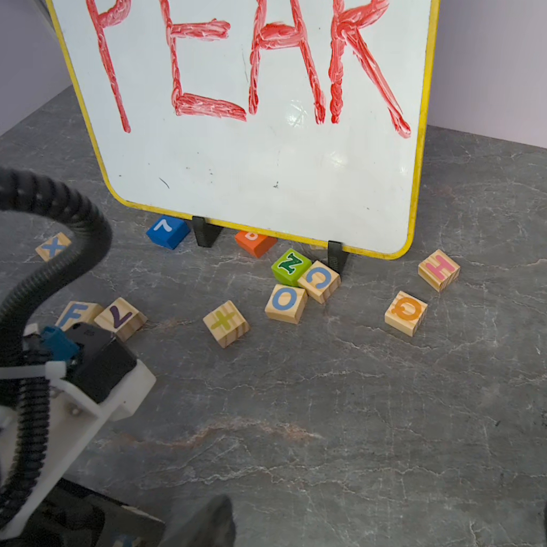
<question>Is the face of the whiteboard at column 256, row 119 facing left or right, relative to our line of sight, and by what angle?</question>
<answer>32° left.</answer>
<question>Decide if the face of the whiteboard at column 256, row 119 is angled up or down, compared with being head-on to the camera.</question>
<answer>Down.</answer>
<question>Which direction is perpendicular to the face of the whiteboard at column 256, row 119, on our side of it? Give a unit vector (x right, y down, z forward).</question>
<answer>x=-0.49, y=0.44, z=-0.75</answer>
